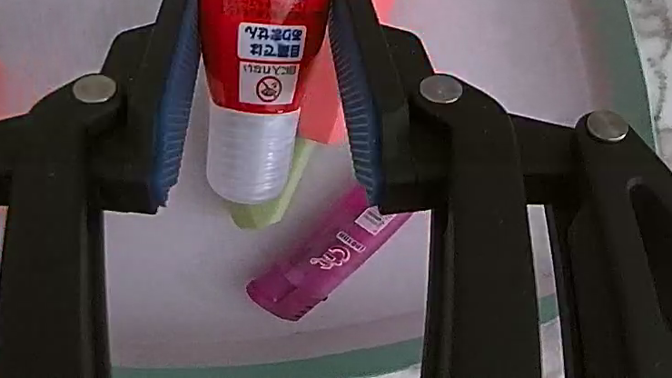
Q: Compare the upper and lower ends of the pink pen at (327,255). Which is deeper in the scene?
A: The lower end
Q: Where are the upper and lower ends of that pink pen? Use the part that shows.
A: (383,195) and (267,313)
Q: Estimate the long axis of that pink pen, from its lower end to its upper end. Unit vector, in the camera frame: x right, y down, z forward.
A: (0.62, -0.76, -0.22)
